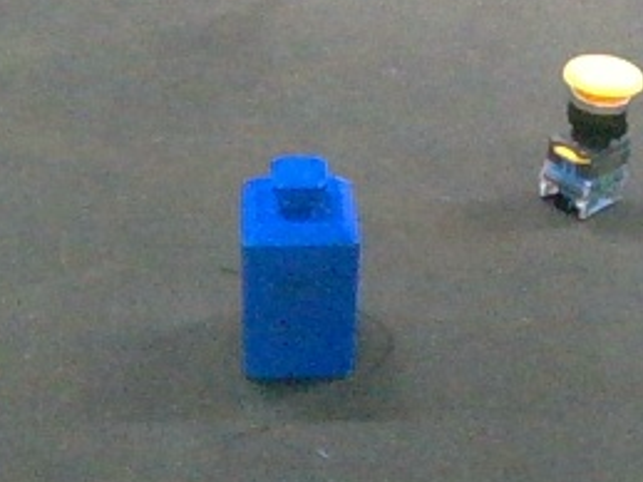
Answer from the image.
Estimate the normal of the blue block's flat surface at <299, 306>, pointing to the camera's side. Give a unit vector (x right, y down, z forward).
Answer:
x=0.08, y=0.56, z=-0.82
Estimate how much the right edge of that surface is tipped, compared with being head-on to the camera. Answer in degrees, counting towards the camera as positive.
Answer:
-4
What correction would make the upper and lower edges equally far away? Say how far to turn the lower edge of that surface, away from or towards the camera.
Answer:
Turn it towards the camera by 38 degrees
